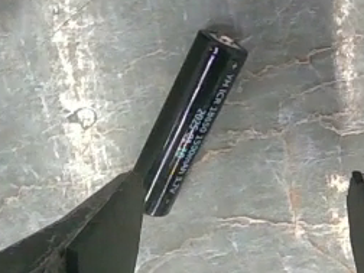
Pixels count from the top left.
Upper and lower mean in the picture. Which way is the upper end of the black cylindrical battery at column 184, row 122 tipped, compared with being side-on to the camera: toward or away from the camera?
Toward.
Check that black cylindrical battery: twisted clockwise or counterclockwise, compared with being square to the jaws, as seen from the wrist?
Clockwise.
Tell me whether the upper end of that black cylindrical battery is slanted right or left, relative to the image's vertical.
Right.
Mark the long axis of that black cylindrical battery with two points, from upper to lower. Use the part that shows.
column 224, row 35 and column 143, row 212
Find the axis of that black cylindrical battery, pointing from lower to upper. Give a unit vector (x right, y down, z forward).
[0.39, -0.86, -0.33]
